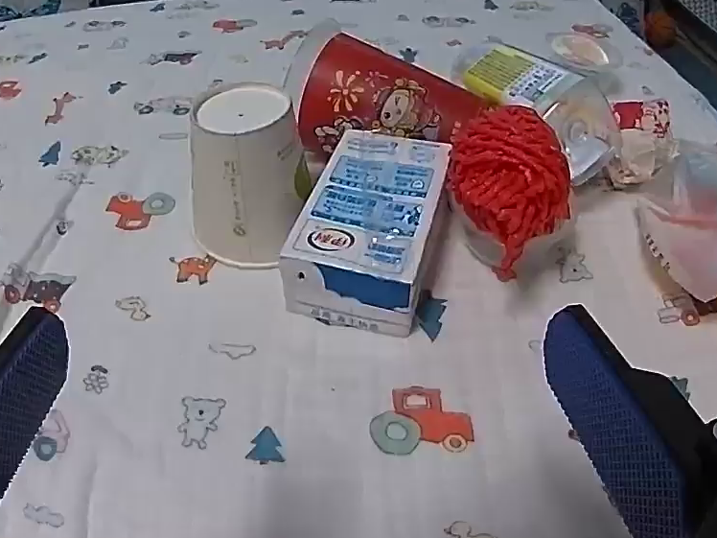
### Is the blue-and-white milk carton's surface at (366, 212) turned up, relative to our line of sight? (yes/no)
Yes

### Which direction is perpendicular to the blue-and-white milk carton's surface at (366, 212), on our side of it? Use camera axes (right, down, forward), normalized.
[-0.01, -0.66, -0.75]

